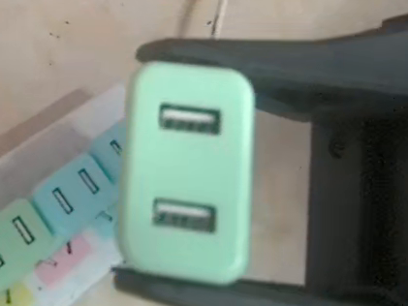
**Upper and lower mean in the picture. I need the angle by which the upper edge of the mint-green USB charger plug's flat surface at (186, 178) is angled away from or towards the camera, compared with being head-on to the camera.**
Away by 3°.

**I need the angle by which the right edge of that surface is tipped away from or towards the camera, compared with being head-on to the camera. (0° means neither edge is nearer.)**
Away by 4°.

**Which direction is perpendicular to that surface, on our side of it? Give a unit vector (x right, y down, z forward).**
(0.09, -0.08, -0.99)

